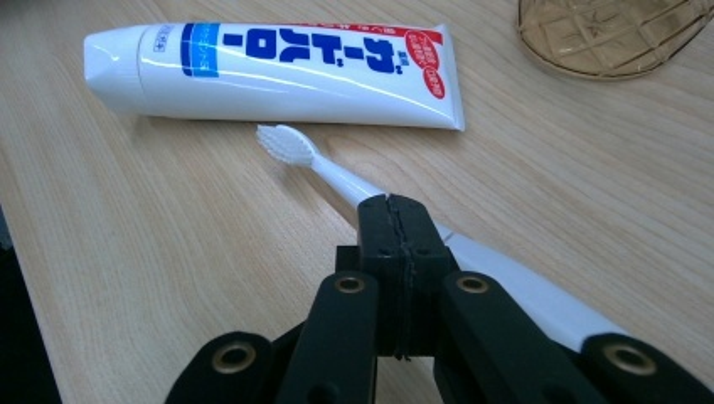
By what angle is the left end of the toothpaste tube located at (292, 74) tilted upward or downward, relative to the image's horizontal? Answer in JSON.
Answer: {"direction": "up", "degrees": 1}
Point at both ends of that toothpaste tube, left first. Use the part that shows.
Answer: (84, 70) and (470, 78)
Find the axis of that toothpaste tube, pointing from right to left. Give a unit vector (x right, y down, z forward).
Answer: (-1.00, -0.03, 0.01)
